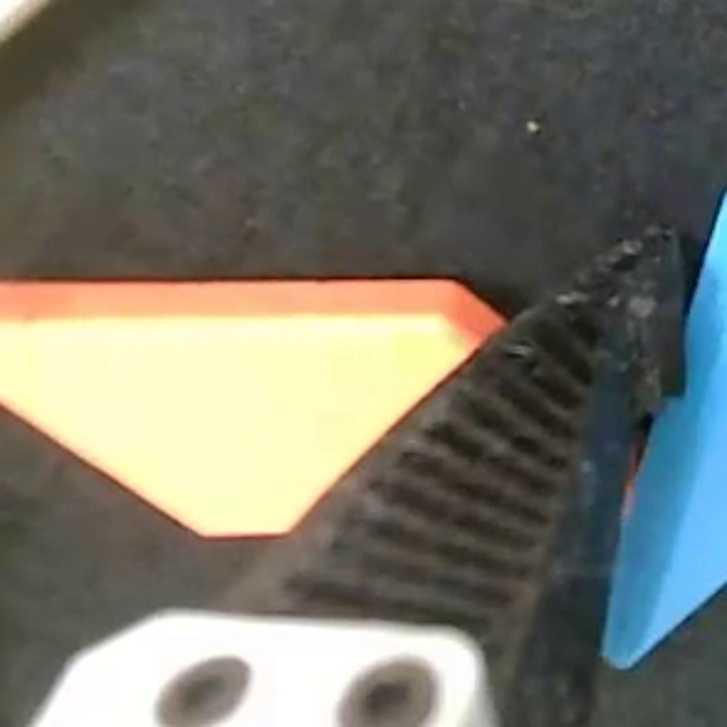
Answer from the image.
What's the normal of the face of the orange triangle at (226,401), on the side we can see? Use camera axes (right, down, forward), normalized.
[-0.18, 0.59, -0.79]
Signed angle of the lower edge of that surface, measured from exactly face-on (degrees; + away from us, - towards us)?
39
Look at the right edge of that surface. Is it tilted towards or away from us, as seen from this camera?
Towards us
